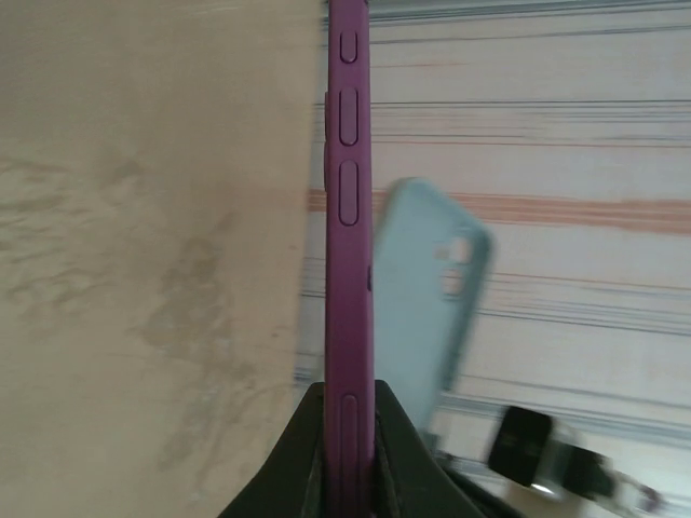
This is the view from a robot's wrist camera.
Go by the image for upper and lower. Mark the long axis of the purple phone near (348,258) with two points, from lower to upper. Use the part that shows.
(350,517) and (347,0)
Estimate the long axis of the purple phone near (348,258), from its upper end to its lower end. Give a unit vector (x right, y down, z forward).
x=0.00, y=0.99, z=-0.15
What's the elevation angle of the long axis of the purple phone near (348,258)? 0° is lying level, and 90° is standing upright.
7 degrees.
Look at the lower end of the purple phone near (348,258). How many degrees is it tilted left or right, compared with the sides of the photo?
0 degrees.
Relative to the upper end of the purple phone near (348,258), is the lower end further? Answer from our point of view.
No.
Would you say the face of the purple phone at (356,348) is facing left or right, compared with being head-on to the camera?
Right.
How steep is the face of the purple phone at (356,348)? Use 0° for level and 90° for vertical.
69 degrees.
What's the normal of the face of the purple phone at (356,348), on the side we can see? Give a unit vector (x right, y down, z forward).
x=0.13, y=-0.14, z=-0.98
